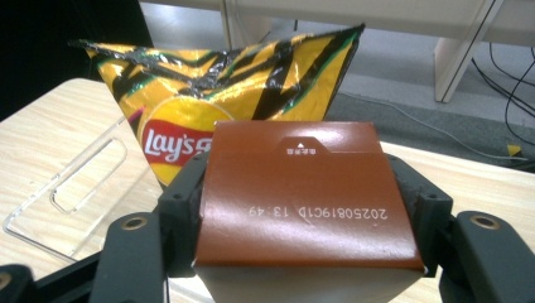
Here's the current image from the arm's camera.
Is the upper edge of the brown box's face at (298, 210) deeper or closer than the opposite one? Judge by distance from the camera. Deeper
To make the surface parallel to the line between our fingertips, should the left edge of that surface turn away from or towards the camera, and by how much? 0°
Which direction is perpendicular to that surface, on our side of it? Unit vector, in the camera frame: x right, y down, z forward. (0.01, -0.68, -0.73)
